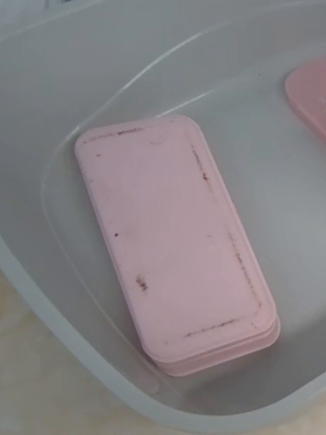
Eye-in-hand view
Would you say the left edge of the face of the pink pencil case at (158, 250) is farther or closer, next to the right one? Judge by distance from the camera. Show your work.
Normal (right, down, forward): (-0.33, -0.60, -0.73)
Result: Farther
